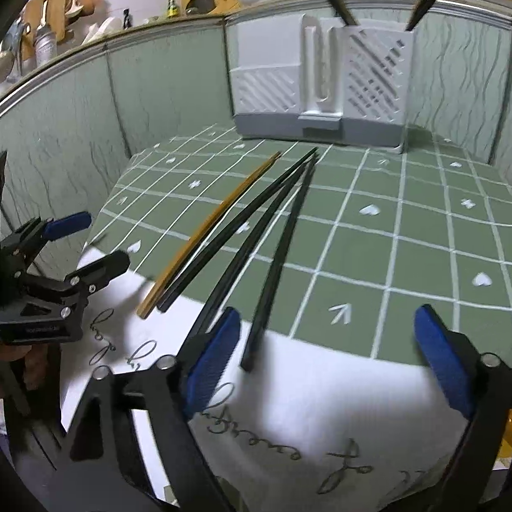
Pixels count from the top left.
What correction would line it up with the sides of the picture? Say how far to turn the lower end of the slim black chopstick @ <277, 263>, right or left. Turn it 18 deg right
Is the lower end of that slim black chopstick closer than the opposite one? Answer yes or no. Yes
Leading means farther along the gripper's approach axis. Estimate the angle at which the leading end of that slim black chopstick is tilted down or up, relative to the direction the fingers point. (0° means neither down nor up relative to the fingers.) 31 deg up
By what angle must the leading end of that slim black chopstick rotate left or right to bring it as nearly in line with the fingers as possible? Turn it 9 deg left
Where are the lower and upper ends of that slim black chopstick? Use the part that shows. <245, 371> and <315, 156>
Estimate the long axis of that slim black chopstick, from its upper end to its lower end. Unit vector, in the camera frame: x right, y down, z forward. x=-0.31, y=0.74, z=-0.59
